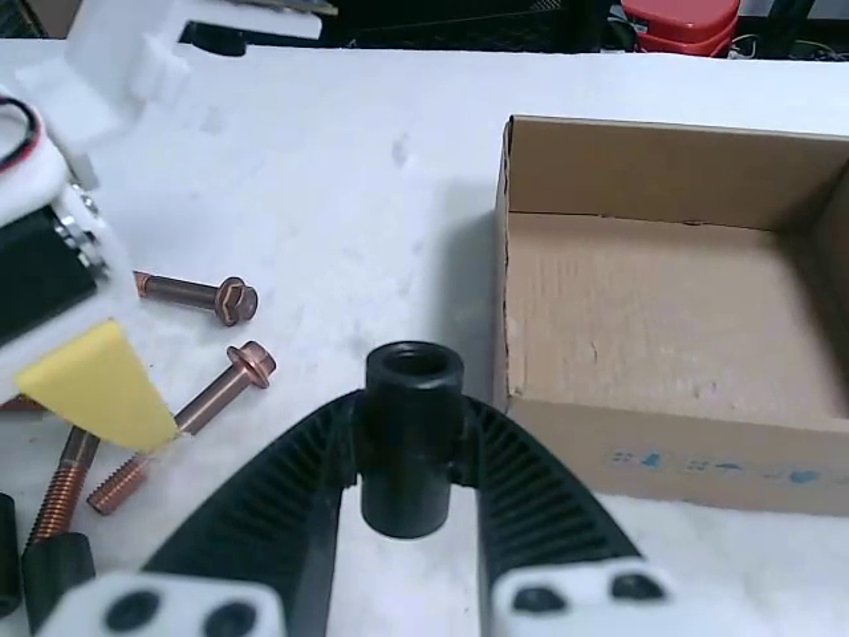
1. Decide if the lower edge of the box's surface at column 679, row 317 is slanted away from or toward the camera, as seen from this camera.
Toward the camera
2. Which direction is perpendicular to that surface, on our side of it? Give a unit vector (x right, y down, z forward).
x=0.00, y=-0.63, z=-0.77
